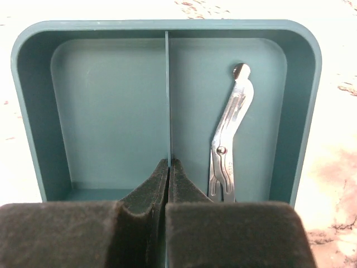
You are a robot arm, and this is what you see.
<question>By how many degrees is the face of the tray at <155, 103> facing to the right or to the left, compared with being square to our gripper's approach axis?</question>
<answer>To the right by 2°.</answer>
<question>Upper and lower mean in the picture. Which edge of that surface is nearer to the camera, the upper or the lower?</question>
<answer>The upper edge.</answer>
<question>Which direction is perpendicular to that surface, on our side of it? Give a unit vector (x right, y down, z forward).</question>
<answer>[0.02, 0.32, -0.95]</answer>
